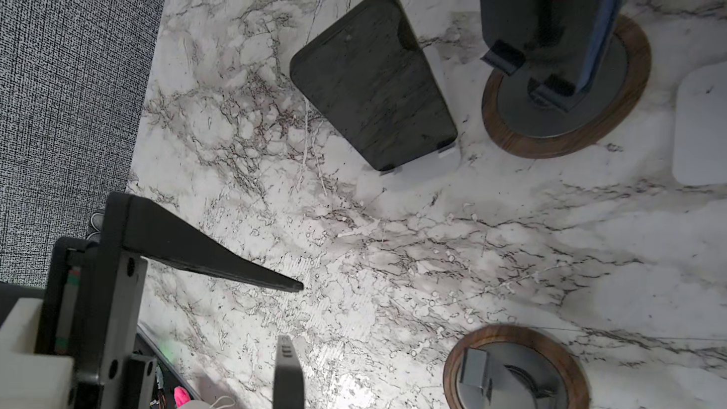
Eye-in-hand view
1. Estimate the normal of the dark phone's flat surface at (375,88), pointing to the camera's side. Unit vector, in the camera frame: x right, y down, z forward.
[0.13, 0.88, -0.46]
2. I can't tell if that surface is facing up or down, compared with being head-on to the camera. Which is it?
Down
